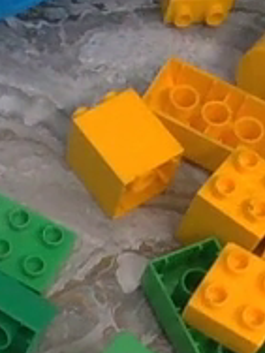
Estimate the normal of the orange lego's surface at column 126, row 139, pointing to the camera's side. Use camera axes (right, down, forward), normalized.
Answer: x=0.12, y=-0.53, z=-0.84
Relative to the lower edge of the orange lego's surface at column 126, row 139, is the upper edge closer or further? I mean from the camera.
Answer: further
